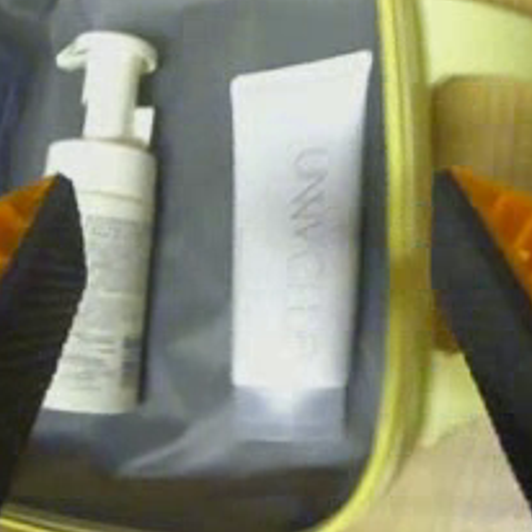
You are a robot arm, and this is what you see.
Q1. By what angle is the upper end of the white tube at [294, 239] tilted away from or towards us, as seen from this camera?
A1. 3° away from us

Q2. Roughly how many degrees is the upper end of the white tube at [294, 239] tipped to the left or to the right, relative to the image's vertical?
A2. 1° to the right

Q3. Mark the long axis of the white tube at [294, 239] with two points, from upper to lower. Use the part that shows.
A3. [295, 52] and [290, 422]

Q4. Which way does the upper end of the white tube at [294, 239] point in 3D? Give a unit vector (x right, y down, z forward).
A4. [0.02, -1.00, 0.01]

